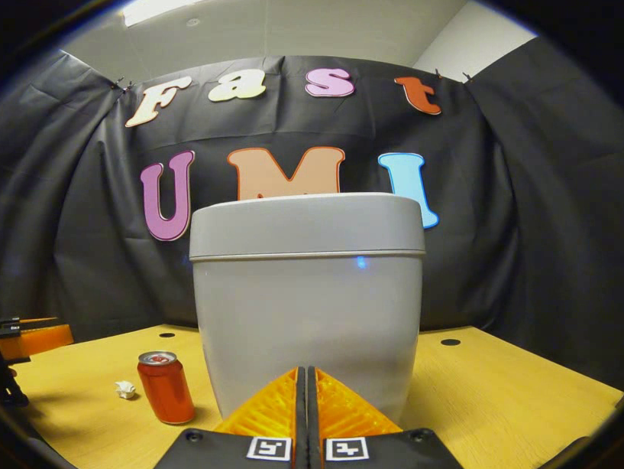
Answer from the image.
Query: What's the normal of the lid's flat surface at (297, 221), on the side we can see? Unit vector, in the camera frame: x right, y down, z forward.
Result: (-0.08, -0.13, -0.99)
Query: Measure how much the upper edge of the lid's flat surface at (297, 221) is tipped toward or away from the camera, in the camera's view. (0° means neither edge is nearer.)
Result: Away from the camera by 11°
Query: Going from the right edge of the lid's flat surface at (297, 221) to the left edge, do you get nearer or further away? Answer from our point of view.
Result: Further away
